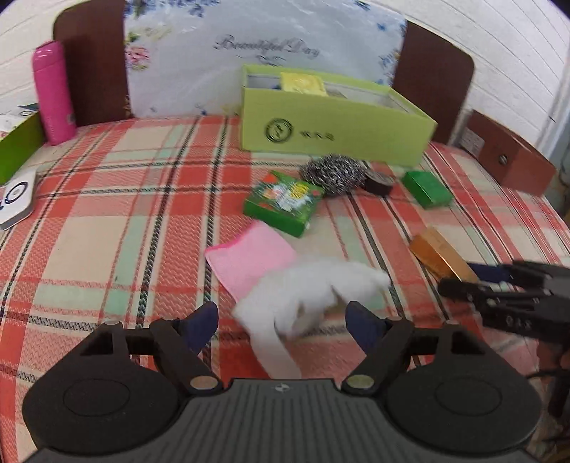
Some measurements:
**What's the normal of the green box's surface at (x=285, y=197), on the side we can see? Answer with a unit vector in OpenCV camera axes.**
(0.15, -0.66, -0.74)

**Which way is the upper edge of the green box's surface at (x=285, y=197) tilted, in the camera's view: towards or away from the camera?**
away

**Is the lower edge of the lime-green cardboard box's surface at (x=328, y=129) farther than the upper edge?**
yes

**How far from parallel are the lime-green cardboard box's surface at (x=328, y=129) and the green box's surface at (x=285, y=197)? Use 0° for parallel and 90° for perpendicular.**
89 deg

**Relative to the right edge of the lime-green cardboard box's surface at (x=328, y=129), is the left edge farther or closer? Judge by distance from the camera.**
closer

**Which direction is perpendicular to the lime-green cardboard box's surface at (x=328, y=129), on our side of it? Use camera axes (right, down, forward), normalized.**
(0.12, 0.75, -0.65)

